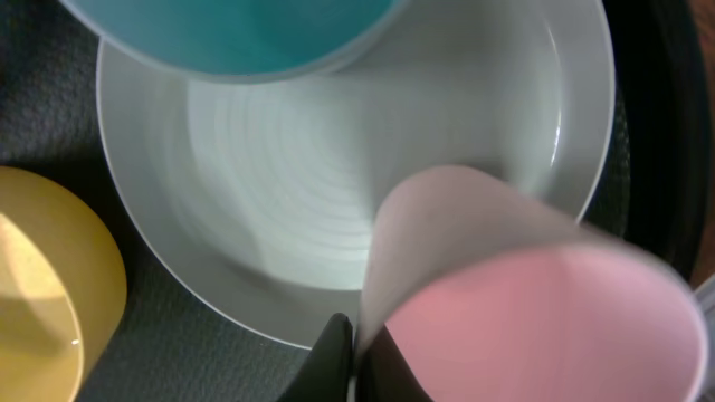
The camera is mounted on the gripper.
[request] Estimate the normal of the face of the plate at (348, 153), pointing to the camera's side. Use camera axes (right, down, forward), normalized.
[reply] x=-0.04, y=0.26, z=-0.96
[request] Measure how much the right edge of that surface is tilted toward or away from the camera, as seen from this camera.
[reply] 4° toward
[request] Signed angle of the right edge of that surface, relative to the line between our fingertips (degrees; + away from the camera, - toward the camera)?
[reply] -2
